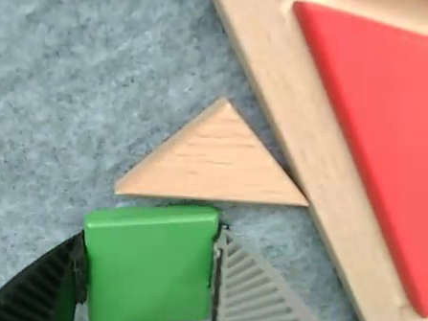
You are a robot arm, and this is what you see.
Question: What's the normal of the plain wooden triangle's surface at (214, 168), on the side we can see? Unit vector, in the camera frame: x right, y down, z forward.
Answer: (0.18, 0.36, -0.91)

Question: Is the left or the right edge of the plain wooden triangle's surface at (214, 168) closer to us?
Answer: left

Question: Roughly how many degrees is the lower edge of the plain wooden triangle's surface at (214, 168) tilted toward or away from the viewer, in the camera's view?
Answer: away by 23°

